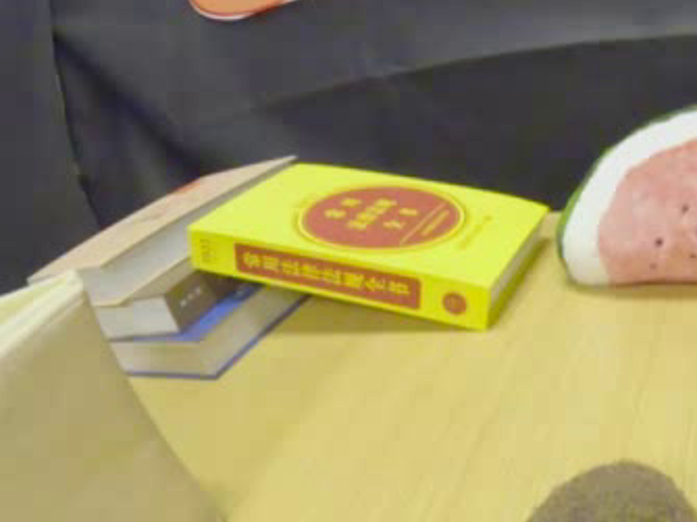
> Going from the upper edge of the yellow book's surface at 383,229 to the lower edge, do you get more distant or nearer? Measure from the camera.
Nearer
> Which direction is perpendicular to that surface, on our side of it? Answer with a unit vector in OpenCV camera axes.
[0.02, -0.86, -0.51]
